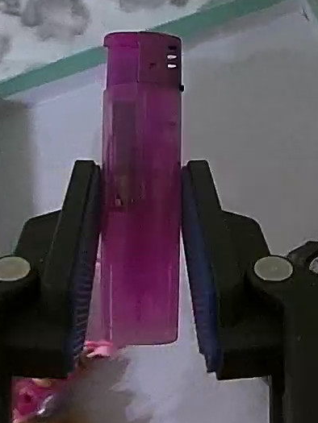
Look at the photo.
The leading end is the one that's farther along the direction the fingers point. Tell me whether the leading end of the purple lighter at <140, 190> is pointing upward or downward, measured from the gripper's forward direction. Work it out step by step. Ends: upper <145, 32>; lower <133, 346>
Axis, lower to upper (right, down, forward): x=0.03, y=-1.00, z=0.02
Fingers: x=-0.05, y=-0.56, z=0.83
Result: Up.
